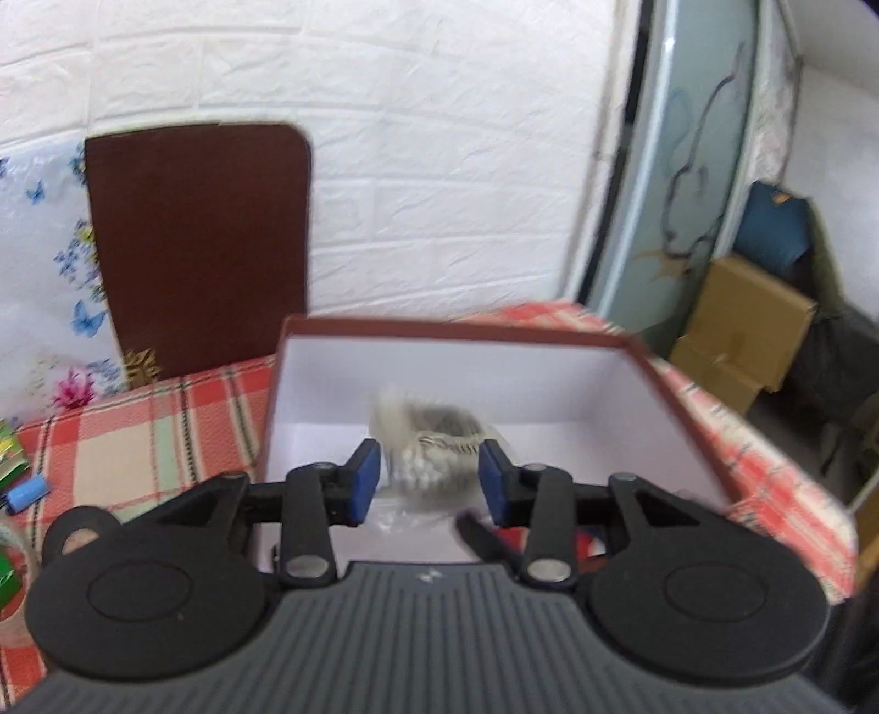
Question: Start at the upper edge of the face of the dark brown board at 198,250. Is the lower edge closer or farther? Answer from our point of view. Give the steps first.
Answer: Normal (right, down, forward): x=0.60, y=0.47, z=-0.65
Result: Farther.

